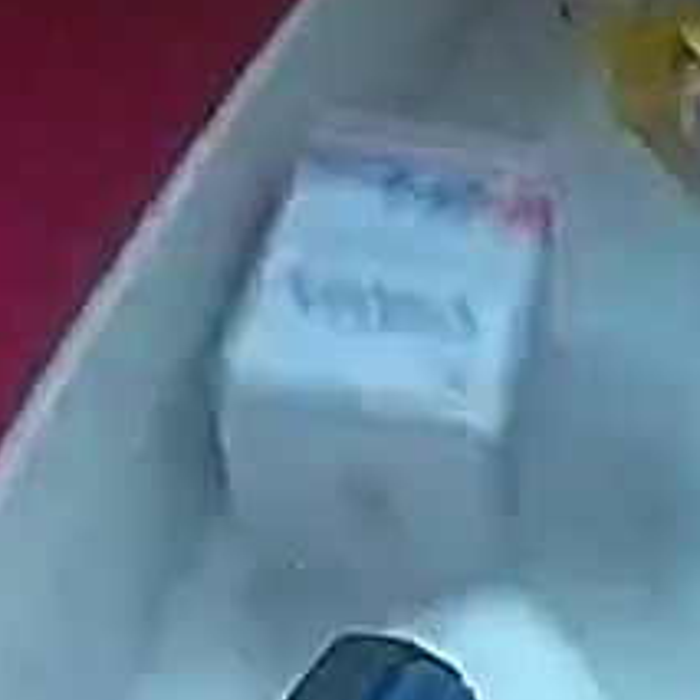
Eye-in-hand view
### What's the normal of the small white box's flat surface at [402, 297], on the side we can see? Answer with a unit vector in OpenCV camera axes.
x=-0.01, y=-0.70, z=-0.72

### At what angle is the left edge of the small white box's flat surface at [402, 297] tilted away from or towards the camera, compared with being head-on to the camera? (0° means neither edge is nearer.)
1° towards the camera

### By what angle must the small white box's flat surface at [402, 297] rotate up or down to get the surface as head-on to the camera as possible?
Turn it 46° down

